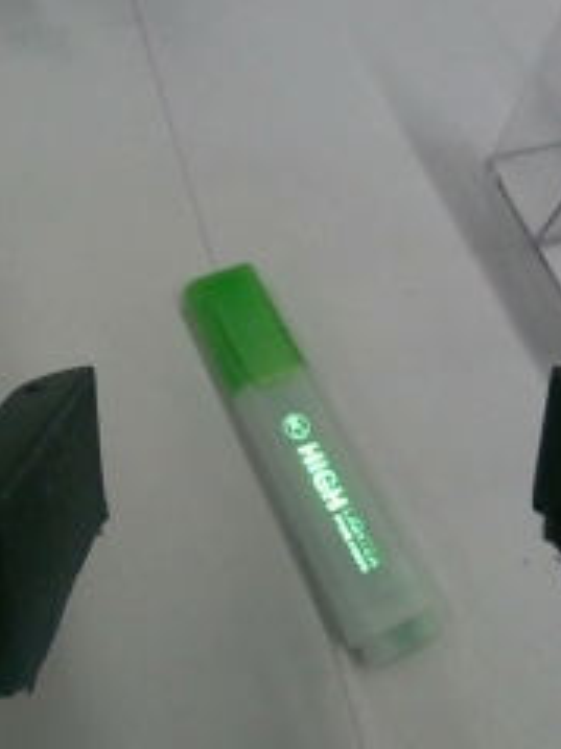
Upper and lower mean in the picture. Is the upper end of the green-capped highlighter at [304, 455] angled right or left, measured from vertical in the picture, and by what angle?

Left by 26 degrees

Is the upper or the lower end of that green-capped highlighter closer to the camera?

The lower end

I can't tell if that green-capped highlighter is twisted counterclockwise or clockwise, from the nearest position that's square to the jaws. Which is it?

Counterclockwise

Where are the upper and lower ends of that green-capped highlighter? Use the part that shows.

[215, 270] and [401, 655]

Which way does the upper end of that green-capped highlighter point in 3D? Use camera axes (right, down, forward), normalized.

[-0.41, -0.84, 0.35]

